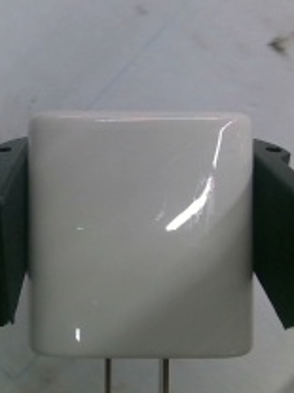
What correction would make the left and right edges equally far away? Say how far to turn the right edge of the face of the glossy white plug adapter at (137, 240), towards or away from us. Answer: Turn it 4° towards us
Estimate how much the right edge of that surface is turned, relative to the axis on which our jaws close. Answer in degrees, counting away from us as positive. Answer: -2
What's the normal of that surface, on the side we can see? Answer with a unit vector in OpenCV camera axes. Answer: (0.09, 0.03, -1.00)
